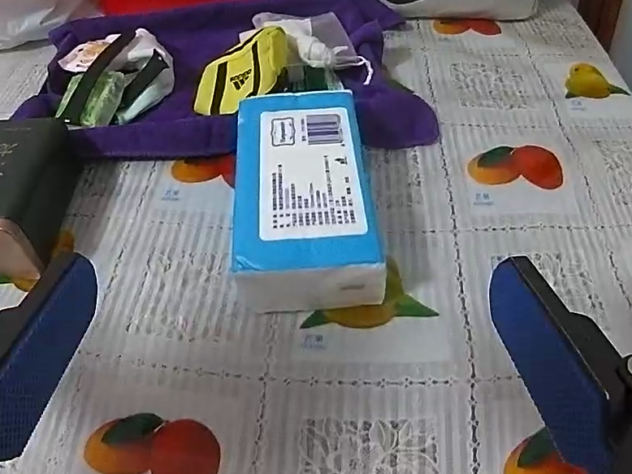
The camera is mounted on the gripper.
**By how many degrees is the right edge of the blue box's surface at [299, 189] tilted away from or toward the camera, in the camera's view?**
toward by 4°

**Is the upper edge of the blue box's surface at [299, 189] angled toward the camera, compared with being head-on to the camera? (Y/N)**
N

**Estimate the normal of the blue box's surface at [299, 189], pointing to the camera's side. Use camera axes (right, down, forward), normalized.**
x=-0.02, y=-0.56, z=-0.83

